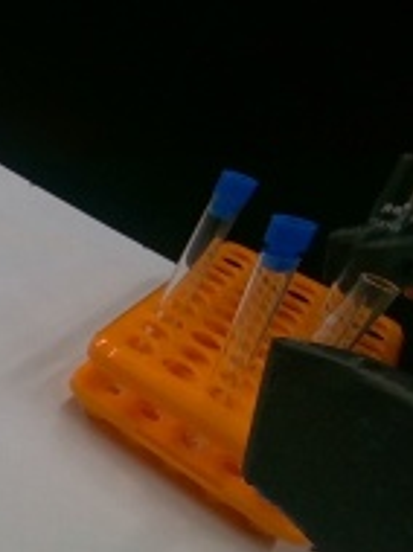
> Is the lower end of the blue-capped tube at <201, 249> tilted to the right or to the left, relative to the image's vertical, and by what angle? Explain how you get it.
Ends: lower <163, 319>; upper <241, 175>
Result: 29 degrees left
